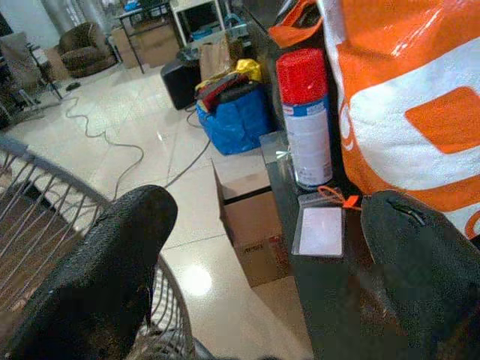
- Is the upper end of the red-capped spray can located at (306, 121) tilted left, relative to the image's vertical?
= yes
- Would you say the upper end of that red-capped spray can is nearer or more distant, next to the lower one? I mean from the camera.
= nearer
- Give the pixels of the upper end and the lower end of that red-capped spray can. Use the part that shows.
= (296, 50) and (316, 187)
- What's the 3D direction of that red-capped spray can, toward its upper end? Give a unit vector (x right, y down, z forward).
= x=-0.25, y=-0.78, z=-0.57
